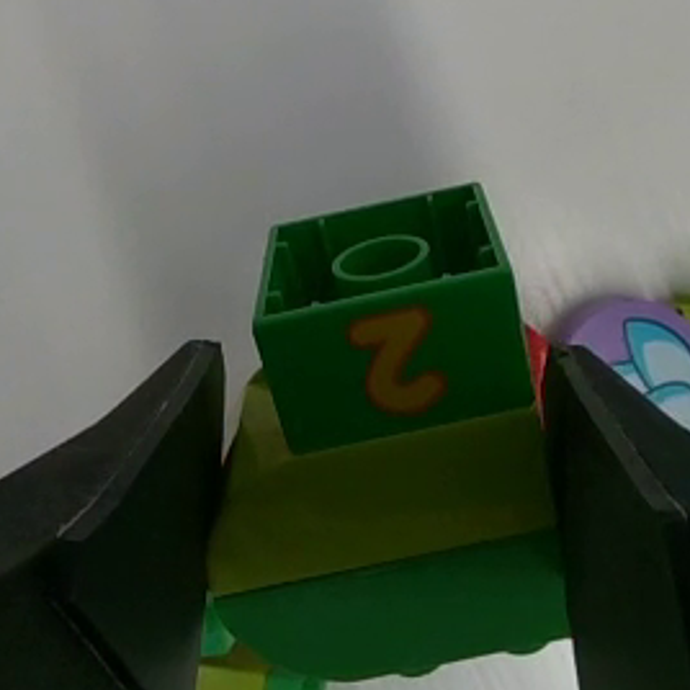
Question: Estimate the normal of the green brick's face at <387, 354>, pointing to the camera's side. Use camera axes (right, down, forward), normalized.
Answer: (0.02, 0.56, -0.83)

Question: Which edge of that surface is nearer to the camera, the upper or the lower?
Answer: upper

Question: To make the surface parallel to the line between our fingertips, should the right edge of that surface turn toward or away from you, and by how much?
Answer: turn it 3 deg toward me

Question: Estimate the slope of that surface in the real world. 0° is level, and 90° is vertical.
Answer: 31 deg

